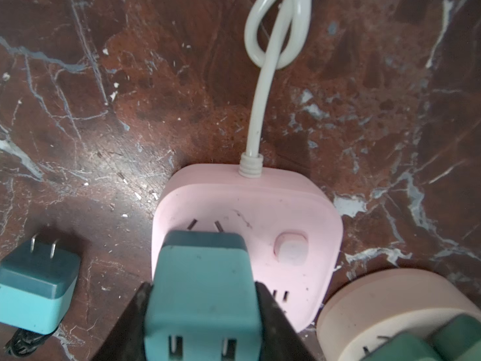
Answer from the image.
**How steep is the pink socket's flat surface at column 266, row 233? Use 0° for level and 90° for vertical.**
2 degrees.

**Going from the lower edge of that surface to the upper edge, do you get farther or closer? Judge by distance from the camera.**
Closer.

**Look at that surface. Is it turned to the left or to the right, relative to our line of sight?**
To the right.

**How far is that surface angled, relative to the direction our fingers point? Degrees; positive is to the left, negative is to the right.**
3

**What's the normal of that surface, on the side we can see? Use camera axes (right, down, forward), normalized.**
x=0.13, y=0.39, z=-0.91

